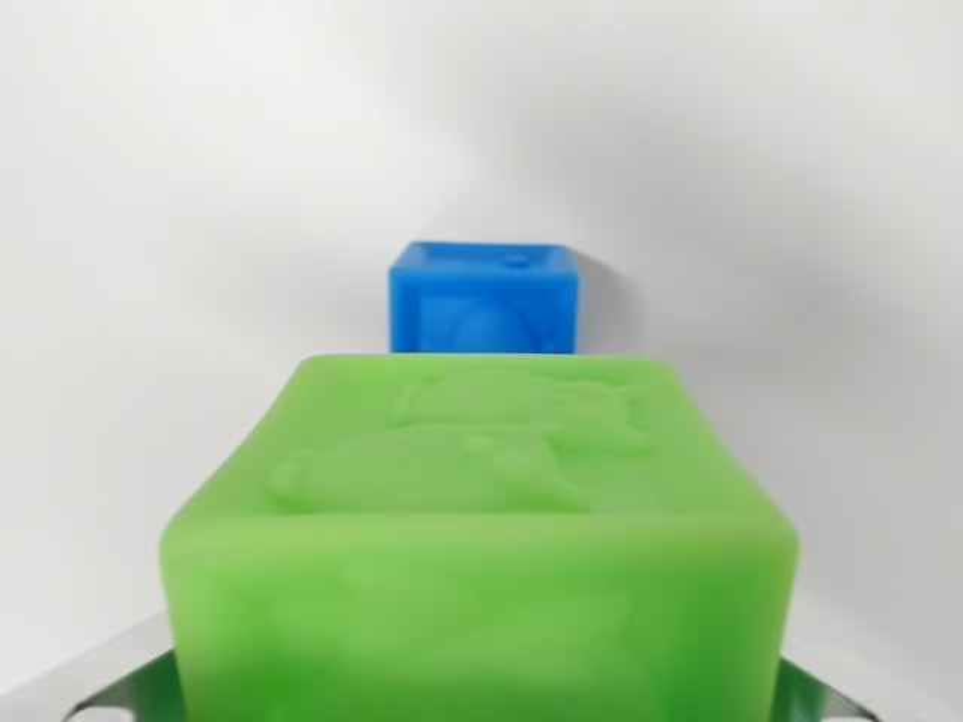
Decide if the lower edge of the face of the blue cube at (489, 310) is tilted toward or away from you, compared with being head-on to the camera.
away
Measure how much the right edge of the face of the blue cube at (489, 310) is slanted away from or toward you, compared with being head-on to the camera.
0°
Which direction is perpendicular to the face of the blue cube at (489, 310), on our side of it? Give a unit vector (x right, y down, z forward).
x=-0.01, y=0.21, z=-0.98
